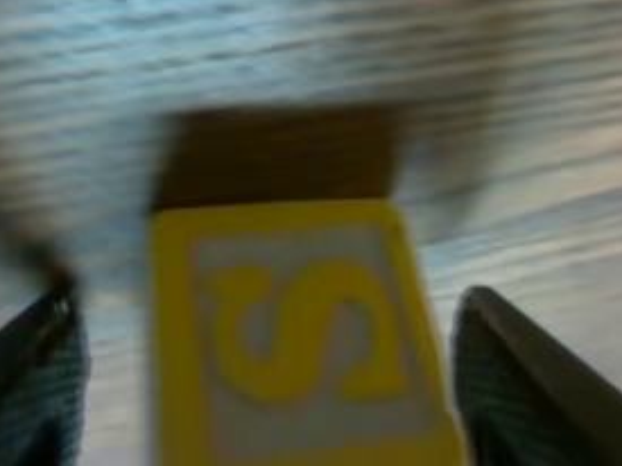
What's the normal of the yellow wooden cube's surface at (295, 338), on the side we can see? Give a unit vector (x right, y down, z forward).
(0.16, -0.31, -0.94)

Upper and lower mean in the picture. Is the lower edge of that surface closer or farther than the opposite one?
closer

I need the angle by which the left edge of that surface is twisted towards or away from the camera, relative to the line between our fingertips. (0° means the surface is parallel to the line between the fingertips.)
towards by 6 deg

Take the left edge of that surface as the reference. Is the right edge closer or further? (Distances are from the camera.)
further

